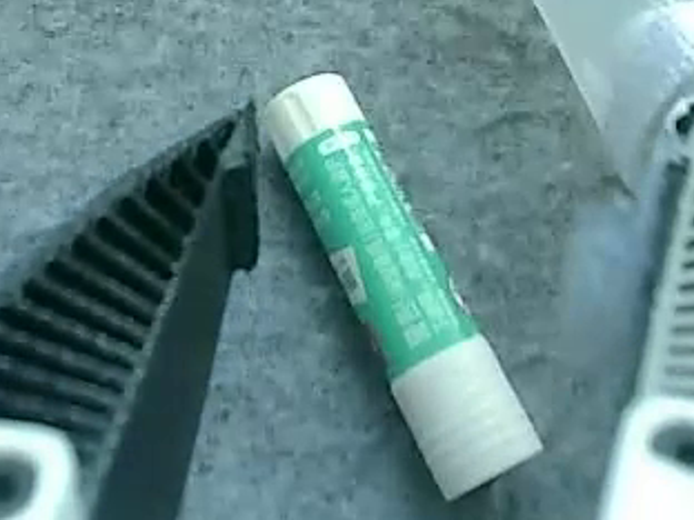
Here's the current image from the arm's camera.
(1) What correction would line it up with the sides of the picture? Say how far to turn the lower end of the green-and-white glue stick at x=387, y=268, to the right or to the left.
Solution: Turn it left by 26 degrees
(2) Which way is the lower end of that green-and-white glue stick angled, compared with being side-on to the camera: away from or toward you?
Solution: Toward
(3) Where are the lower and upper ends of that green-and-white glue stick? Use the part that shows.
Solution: x=491, y=478 and x=296, y=83
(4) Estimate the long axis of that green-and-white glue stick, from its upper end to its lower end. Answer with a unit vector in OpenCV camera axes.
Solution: x=0.42, y=0.87, z=-0.25
